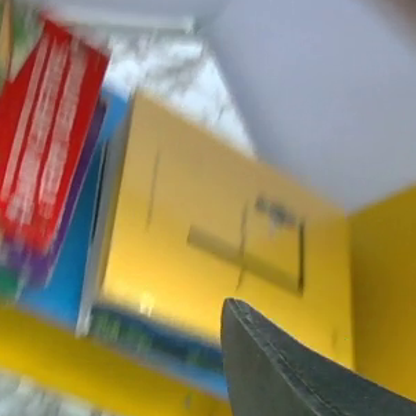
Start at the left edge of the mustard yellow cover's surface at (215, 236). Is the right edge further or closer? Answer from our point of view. further
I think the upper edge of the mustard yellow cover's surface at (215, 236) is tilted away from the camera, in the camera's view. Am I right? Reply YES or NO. YES
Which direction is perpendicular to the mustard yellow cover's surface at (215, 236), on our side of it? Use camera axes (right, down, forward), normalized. [0.67, -0.35, -0.66]
